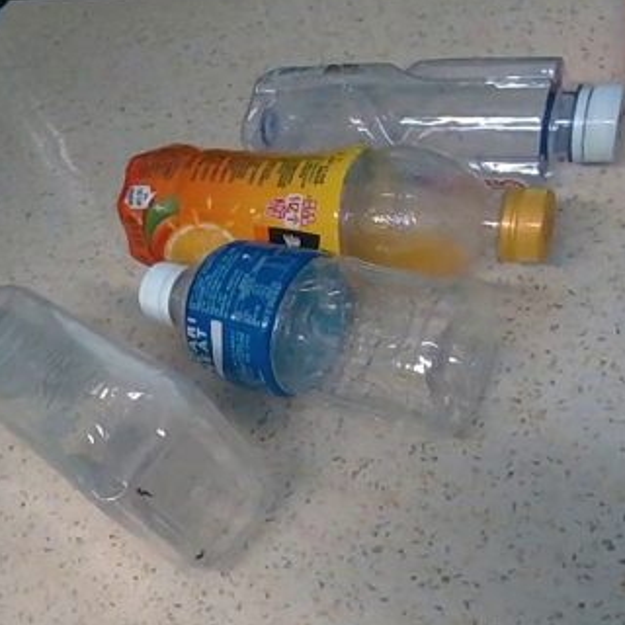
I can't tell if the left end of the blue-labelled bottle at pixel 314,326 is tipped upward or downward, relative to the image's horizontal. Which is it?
Up
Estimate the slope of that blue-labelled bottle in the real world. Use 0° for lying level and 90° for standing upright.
2 degrees
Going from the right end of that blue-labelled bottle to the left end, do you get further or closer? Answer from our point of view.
Further
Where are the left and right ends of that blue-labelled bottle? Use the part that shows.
141,285 and 492,369
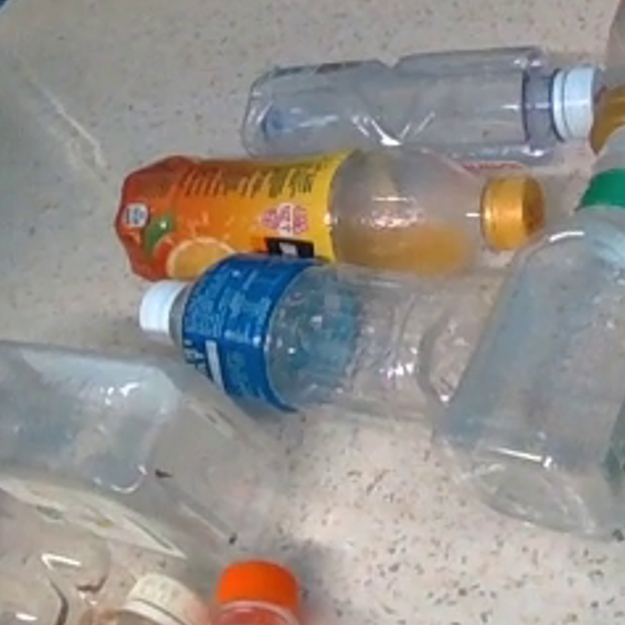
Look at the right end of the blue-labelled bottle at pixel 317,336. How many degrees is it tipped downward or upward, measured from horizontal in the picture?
7 degrees down
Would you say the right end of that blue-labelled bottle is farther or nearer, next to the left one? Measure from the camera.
Nearer
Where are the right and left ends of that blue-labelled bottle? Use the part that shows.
492,357 and 141,315
